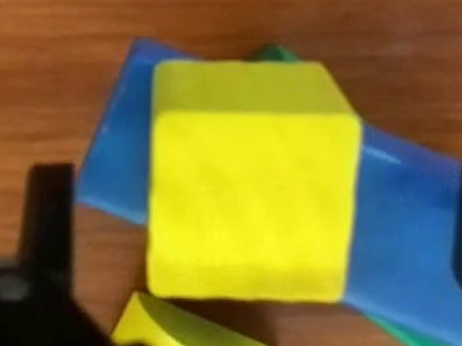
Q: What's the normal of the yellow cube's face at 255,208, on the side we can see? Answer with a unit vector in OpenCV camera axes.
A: [0.08, 0.39, -0.92]
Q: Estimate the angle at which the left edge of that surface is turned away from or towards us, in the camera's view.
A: Towards by 6 deg.
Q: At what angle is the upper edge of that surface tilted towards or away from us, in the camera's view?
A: Towards by 25 deg.
